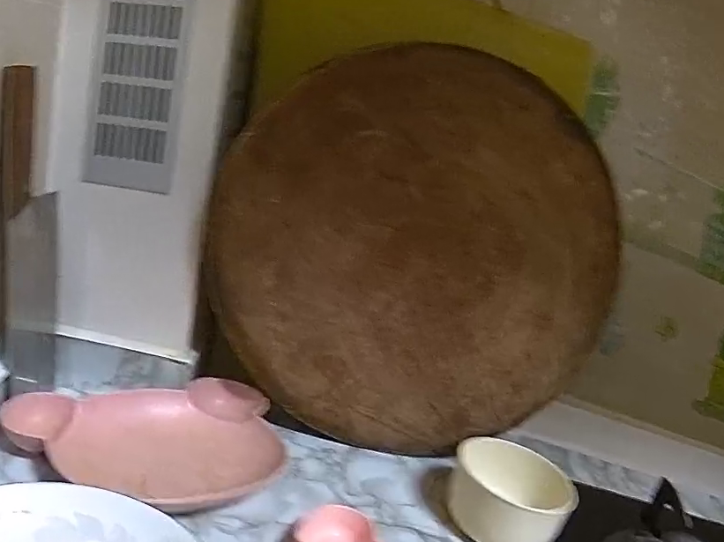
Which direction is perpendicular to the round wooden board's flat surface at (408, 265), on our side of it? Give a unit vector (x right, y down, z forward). (0.13, 0.31, -0.94)
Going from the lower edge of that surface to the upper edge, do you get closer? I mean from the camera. Yes
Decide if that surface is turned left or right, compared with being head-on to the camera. Right
